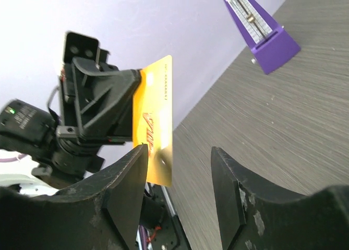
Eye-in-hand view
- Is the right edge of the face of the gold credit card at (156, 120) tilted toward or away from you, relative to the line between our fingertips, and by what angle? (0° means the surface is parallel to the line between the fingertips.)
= toward by 50°
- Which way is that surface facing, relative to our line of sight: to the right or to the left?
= left
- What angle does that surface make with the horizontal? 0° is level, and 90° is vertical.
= 27°
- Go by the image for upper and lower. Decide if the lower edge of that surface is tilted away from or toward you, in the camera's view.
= toward
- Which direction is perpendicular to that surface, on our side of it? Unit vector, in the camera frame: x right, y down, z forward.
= [-0.79, -0.08, -0.61]
